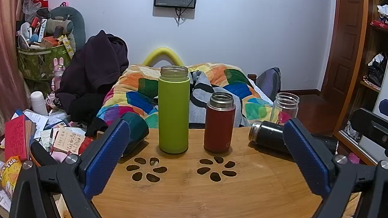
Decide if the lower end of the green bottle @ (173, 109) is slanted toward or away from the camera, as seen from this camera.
Away from the camera.

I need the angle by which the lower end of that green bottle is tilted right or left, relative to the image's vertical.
1 deg left.

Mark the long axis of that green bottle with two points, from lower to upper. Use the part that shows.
(173, 153) and (174, 65)

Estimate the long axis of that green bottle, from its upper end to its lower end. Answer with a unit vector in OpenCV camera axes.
(-0.05, 0.92, 0.39)

